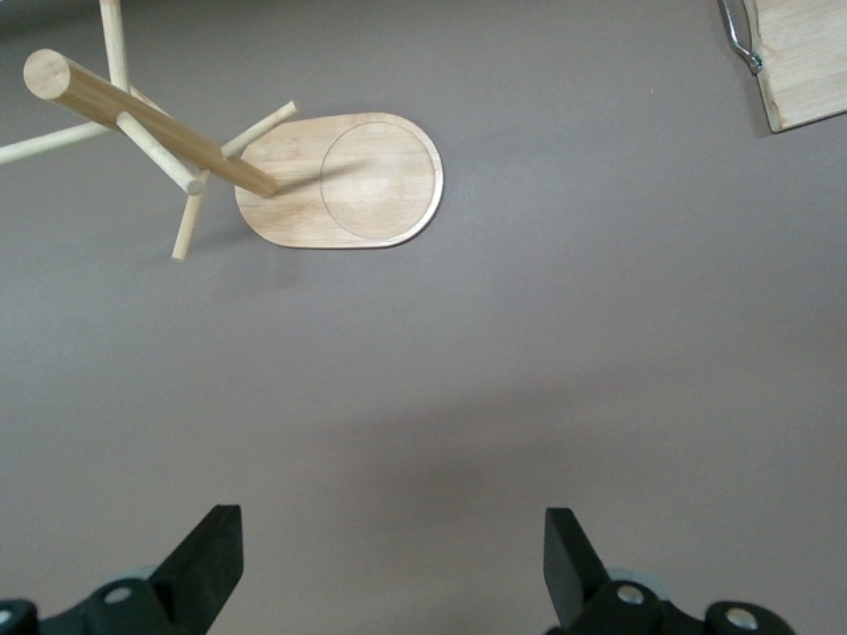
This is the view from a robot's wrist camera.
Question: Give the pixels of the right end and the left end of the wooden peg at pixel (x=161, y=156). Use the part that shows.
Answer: (x=199, y=193) and (x=118, y=115)

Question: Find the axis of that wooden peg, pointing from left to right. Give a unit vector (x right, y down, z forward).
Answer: (0.70, 0.61, -0.37)

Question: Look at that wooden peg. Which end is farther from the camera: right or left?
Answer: the left end

